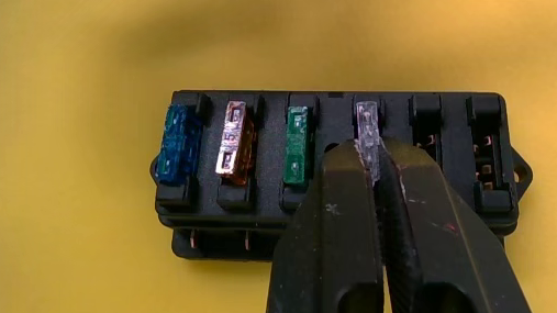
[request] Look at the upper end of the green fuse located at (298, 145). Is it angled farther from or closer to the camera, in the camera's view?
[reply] farther
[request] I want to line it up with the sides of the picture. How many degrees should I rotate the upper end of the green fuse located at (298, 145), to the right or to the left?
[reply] turn it left by 3 deg
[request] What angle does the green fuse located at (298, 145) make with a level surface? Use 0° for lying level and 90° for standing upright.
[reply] 3 deg
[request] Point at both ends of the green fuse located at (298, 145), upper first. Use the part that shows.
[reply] (300, 106) and (295, 185)
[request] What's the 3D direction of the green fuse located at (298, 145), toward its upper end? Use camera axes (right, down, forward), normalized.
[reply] x=0.06, y=-0.95, z=0.32
